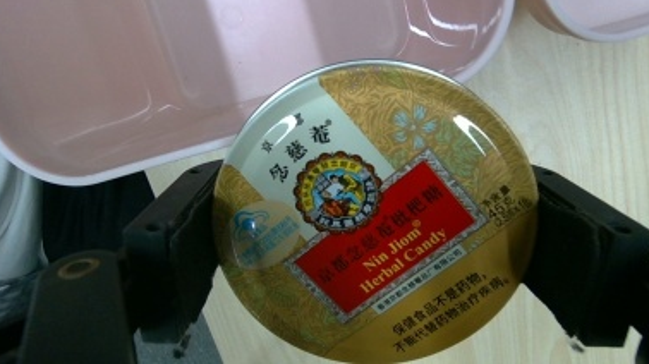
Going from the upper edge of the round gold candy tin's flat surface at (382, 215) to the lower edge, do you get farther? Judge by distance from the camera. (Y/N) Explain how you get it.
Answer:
Normal (right, down, forward): [-0.03, 0.31, -0.95]
Result: Y
